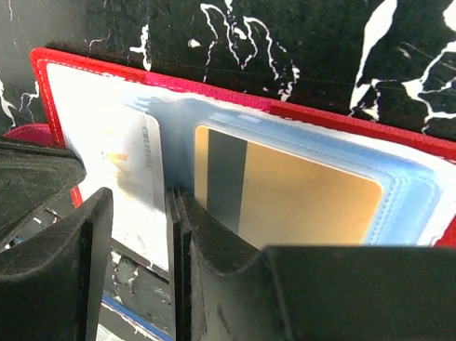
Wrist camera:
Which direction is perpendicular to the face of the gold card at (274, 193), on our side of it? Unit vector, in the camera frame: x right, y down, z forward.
(-0.45, 0.52, -0.72)
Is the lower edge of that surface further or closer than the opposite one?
further
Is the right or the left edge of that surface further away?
left
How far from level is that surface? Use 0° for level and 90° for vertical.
4 deg
